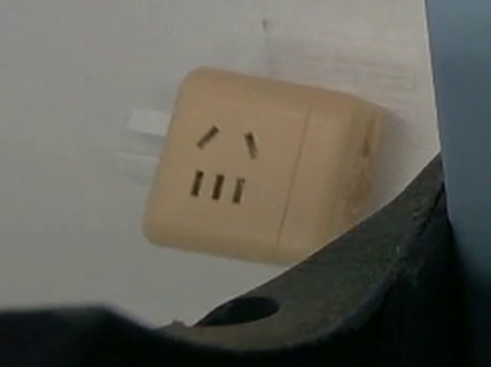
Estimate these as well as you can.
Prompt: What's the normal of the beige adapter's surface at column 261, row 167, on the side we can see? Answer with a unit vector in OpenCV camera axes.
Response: (-0.29, 0.01, -0.96)

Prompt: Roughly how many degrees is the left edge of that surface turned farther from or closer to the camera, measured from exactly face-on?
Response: Farther from the camera by 16°

